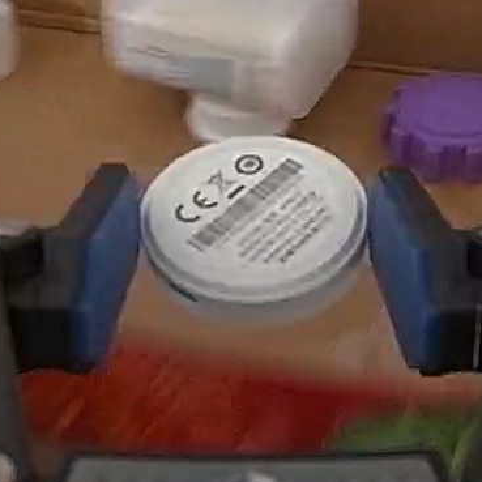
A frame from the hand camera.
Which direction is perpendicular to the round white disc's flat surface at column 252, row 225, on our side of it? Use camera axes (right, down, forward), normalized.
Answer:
x=-0.07, y=-0.67, z=-0.74
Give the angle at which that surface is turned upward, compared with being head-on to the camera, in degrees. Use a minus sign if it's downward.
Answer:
43
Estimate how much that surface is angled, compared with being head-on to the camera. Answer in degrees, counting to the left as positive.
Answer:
5
